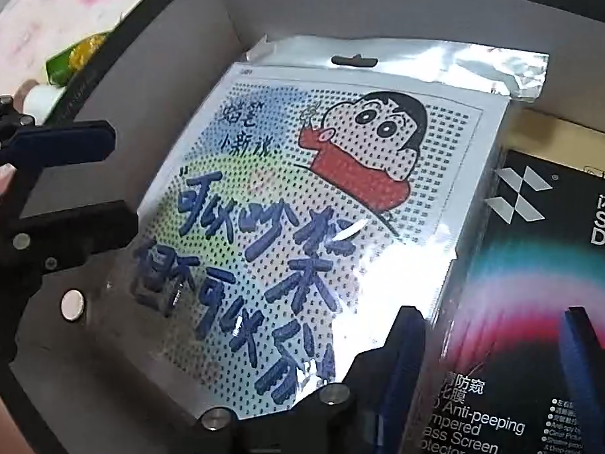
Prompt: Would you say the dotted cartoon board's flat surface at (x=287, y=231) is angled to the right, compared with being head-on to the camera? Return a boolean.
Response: False

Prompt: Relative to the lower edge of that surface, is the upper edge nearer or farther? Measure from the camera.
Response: Farther

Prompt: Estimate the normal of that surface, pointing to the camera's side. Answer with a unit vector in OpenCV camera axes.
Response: (-0.42, -0.42, -0.80)

